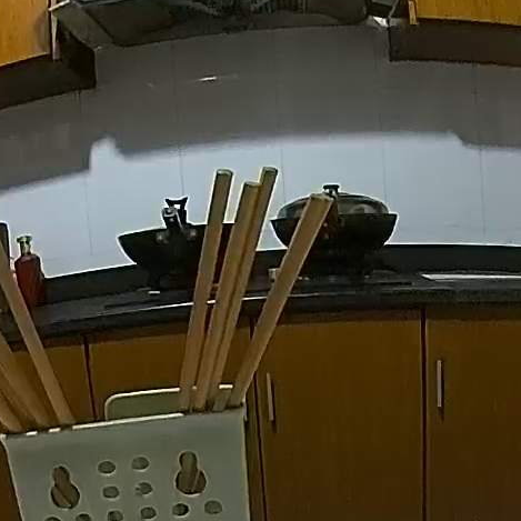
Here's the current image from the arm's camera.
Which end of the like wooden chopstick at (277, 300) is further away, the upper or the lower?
Lower.
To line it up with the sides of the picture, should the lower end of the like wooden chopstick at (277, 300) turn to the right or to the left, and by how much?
Turn it right by 23 deg.
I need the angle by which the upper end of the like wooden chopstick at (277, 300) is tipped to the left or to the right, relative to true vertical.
Right by 25 deg.
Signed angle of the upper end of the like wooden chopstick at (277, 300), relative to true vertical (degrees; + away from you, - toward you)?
-24
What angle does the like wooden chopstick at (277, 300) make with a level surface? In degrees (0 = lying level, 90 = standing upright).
57 deg.
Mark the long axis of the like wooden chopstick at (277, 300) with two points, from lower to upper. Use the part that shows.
(232, 408) and (323, 193)
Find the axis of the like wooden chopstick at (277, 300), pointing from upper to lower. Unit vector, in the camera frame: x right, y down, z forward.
x=-0.33, y=0.87, z=0.38
